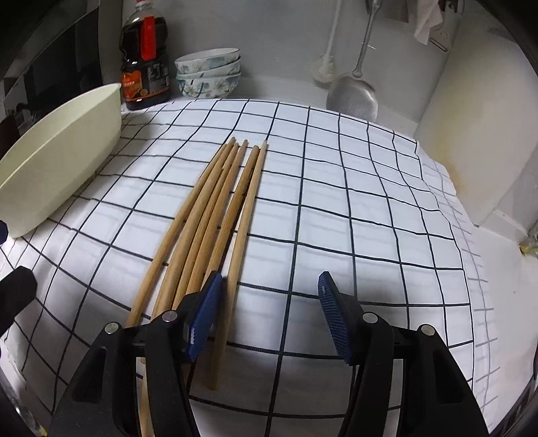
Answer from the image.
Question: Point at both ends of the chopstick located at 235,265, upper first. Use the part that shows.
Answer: 265,140 and 213,389

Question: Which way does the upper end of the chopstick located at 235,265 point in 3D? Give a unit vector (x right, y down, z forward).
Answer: [0.10, -0.76, 0.65]

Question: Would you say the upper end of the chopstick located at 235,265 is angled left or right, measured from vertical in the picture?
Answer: right

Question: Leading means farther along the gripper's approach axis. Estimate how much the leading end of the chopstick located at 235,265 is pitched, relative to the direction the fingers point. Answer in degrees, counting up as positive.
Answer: 38

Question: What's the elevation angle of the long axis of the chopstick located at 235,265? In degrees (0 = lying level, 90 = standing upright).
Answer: 0 degrees

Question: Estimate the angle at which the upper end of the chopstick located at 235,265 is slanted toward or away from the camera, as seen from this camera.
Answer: 40 degrees away from the camera

